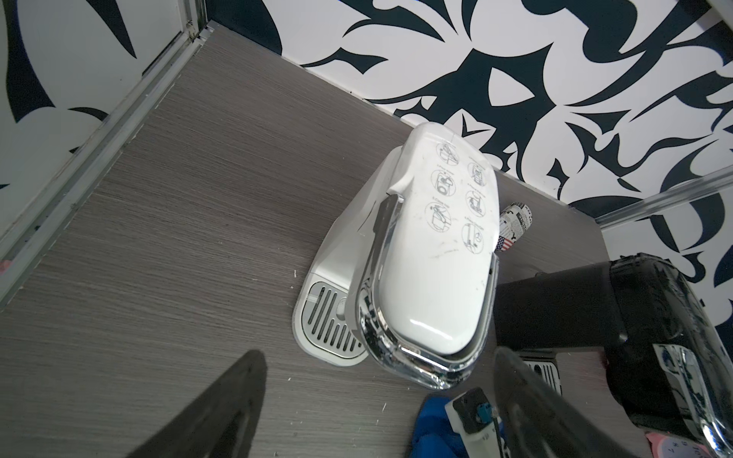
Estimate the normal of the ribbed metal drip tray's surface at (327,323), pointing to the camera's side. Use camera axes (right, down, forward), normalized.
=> [0.37, -0.37, -0.85]
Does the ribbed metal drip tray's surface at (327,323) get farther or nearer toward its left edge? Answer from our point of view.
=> Nearer.
